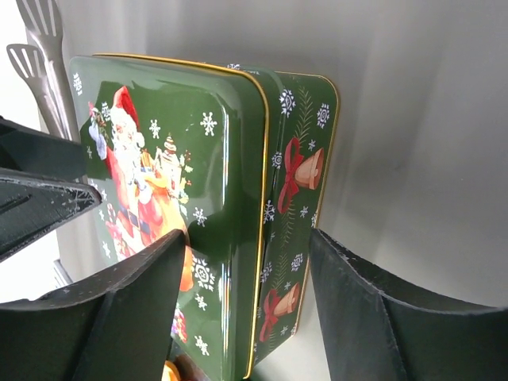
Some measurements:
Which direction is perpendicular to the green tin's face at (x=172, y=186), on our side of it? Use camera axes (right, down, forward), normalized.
x=-0.68, y=0.26, z=-0.69
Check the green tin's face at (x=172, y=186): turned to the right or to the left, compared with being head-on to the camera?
left
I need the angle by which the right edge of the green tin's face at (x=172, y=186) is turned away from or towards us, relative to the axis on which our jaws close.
towards by 43°
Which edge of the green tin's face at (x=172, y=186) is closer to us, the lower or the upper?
upper
